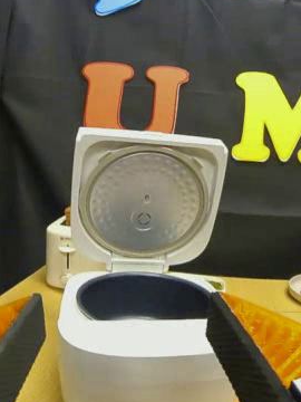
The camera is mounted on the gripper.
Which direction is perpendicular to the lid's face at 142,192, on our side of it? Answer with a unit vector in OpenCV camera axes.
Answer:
x=0.11, y=0.38, z=-0.92
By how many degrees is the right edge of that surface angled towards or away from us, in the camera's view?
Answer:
5° away from us
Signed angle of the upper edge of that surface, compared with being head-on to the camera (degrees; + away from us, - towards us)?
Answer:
-21
